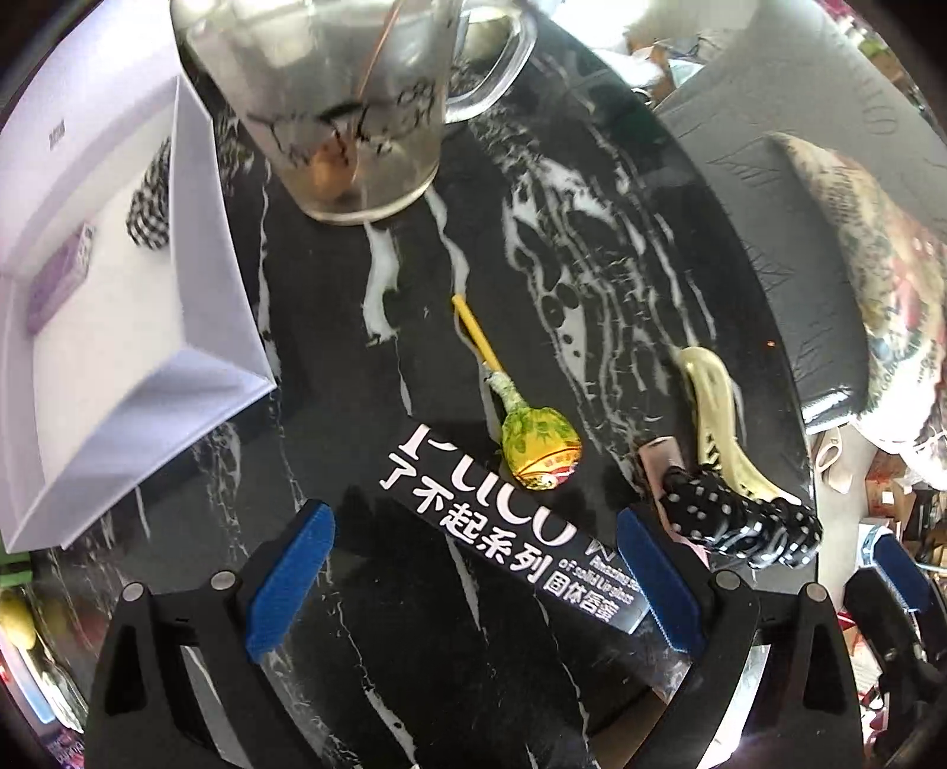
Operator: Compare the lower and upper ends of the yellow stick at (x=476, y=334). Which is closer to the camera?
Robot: lower
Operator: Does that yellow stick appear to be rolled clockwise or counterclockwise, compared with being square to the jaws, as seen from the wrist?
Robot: counterclockwise
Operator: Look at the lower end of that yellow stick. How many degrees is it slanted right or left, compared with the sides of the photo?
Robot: right by 29 deg
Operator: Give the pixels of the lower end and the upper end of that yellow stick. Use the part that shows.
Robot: (x=498, y=373) and (x=454, y=295)
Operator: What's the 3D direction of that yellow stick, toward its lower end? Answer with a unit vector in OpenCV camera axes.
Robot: [0.44, 0.85, -0.29]
